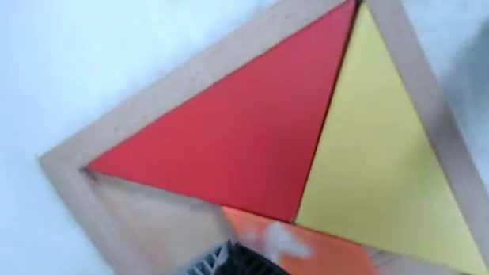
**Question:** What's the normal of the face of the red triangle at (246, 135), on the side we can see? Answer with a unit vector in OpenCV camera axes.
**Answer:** x=-0.04, y=0.04, z=-1.00

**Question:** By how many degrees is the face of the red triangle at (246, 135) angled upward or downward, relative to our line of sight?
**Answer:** Downward by 2°

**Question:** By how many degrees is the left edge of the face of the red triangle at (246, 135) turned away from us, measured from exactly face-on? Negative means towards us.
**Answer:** 2

